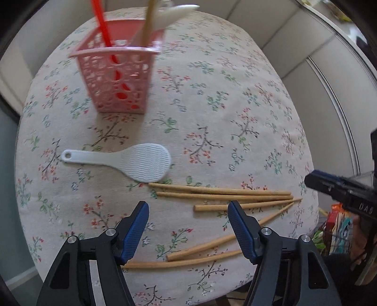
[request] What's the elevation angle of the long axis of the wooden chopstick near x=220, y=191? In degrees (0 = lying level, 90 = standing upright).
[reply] 0 deg.
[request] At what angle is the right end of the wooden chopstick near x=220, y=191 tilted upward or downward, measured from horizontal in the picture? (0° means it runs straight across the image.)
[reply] Down by 3 deg.
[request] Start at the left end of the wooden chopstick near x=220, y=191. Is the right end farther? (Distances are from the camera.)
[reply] Yes.
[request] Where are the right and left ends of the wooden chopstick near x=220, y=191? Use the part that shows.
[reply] x=290, y=192 and x=148, y=185
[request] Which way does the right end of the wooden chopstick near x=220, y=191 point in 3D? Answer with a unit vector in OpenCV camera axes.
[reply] x=0.96, y=0.14, z=0.25
